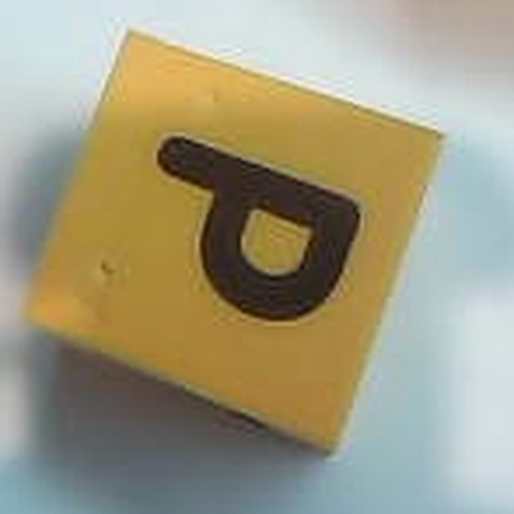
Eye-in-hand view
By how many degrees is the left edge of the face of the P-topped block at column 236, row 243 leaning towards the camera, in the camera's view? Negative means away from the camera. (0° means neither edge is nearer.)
-1
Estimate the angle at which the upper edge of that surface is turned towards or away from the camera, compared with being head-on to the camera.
away from the camera by 8 degrees
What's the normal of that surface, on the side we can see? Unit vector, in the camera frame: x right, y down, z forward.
(-0.01, -0.13, -0.99)
